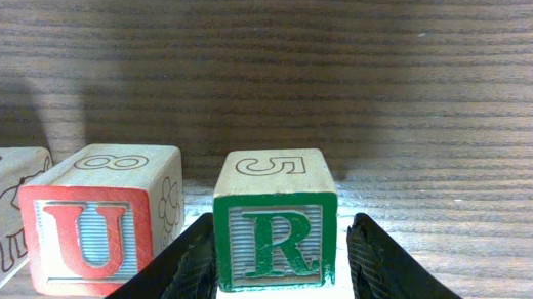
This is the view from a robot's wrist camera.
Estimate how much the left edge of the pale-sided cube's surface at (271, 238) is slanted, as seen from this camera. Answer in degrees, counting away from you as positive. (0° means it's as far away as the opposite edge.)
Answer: -2
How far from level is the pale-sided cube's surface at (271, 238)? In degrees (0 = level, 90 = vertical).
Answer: 6°
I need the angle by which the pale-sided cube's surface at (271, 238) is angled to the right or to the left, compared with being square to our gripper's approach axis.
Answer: 3° right
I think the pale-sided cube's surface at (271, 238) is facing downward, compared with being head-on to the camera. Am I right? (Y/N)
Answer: Y
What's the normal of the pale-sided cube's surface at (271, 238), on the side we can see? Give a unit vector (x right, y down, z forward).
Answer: [0.01, 0.23, -0.97]
